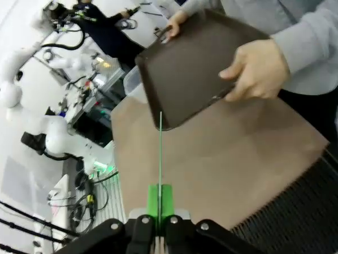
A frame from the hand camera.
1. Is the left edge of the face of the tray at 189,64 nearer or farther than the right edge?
farther
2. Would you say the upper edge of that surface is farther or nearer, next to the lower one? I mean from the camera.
farther
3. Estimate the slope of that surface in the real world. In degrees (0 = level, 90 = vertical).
2 deg
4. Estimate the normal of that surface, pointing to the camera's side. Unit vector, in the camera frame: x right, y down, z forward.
x=-0.58, y=-0.52, z=-0.63
